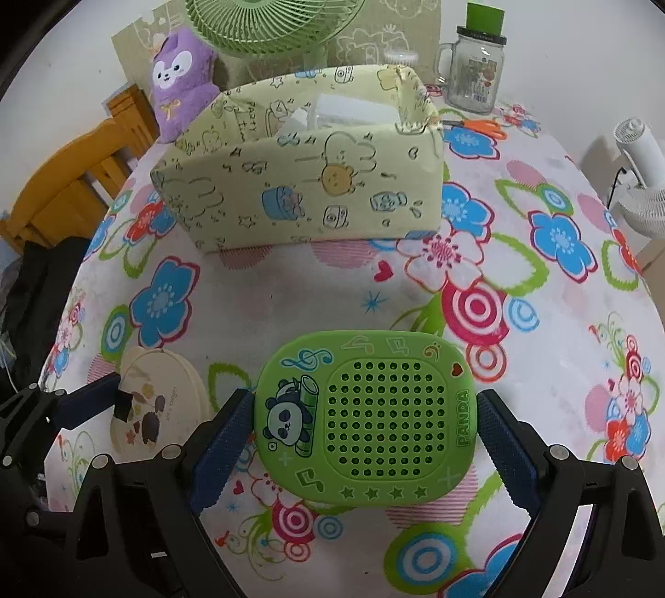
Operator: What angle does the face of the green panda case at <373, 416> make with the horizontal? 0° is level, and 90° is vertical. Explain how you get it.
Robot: Normal (right, down, forward): x=-0.11, y=-0.40, z=-0.91
Up: x=-0.14, y=-0.47, z=-0.87
Result: 5 degrees
